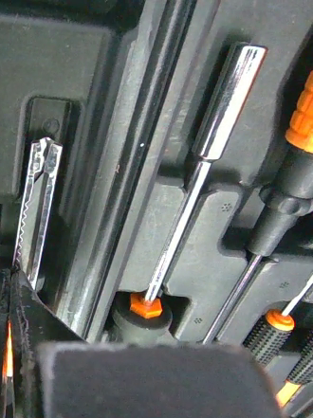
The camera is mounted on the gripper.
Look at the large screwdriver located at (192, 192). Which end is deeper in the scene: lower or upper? Lower.
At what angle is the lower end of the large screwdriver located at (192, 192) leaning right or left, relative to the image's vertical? 21° left.
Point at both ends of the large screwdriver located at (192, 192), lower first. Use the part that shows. (143, 317) and (248, 44)
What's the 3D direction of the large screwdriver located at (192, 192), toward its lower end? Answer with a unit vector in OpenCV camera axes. [-0.27, 0.86, 0.43]
